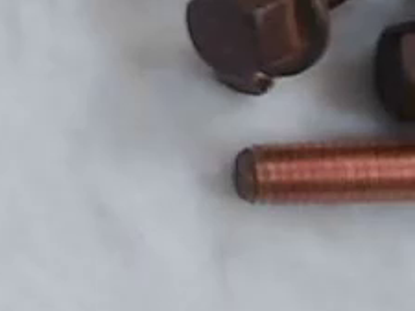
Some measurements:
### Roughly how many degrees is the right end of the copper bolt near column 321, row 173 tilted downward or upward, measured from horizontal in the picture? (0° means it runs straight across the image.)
0 degrees

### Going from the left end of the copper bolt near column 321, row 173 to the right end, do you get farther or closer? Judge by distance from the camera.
farther

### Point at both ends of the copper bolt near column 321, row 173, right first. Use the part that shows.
column 414, row 172 and column 234, row 173

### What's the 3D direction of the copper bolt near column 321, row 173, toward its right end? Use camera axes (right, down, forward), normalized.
[0.99, -0.01, 0.17]

